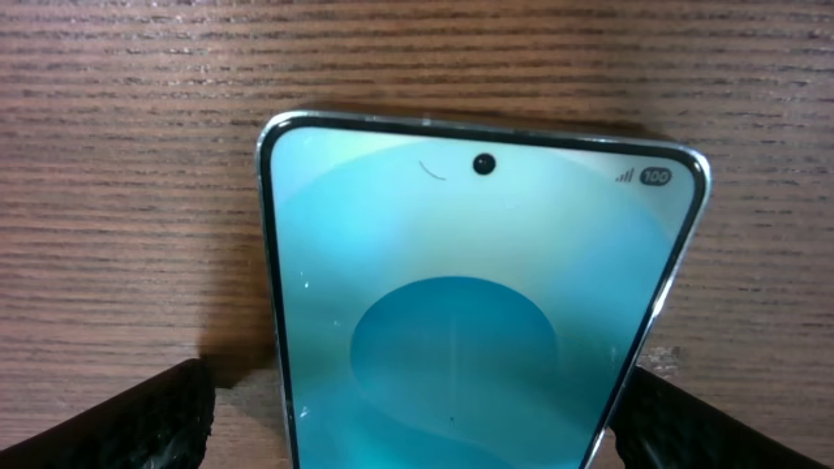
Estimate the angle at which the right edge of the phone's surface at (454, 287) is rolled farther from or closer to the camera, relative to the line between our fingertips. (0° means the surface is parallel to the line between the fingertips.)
2° closer
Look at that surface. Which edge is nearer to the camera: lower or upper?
Upper
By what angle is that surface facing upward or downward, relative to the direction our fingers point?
1° down
